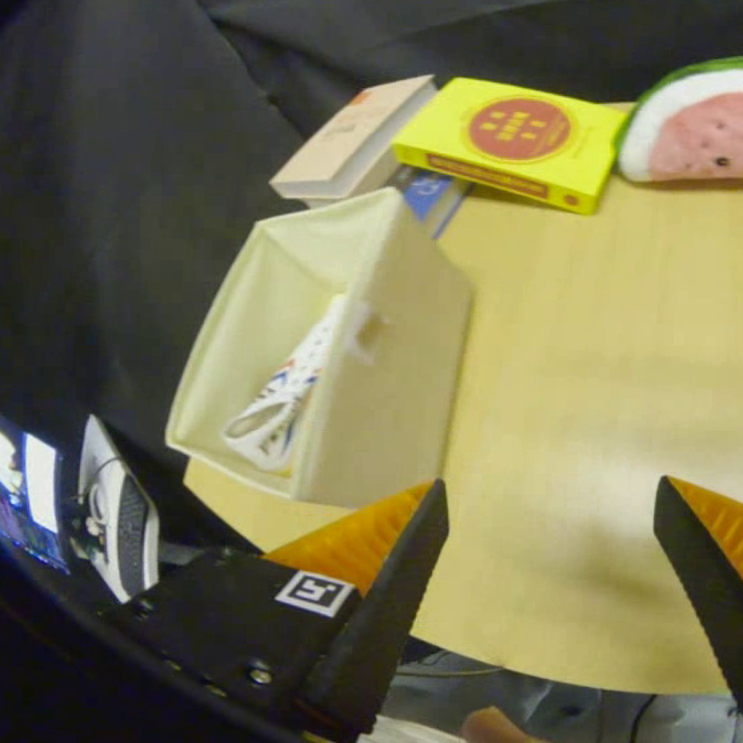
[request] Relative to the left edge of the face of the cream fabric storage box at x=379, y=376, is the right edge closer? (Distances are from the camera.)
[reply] Nope
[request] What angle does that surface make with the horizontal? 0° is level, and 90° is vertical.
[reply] 87°
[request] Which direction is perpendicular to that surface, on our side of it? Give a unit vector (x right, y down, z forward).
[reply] x=0.74, y=0.02, z=-0.67
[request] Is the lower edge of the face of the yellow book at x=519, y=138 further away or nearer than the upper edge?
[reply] Nearer
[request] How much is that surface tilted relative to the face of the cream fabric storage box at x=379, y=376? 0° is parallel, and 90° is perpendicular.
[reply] 72°
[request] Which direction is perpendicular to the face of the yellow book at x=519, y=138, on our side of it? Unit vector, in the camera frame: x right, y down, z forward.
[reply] x=-0.39, y=-0.21, z=-0.90
